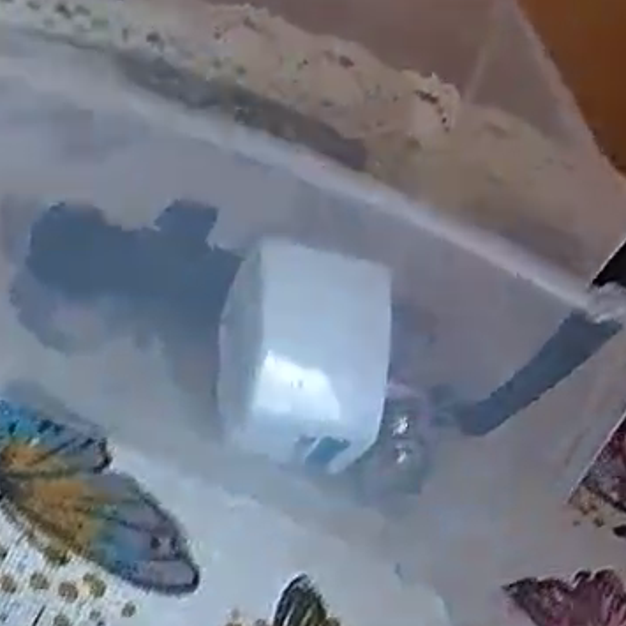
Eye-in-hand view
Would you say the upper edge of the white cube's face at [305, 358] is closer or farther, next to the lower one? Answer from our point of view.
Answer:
closer
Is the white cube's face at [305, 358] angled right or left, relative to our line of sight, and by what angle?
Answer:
7° left
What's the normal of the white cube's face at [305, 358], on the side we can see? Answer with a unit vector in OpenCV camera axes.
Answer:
(-0.07, 0.60, -0.79)
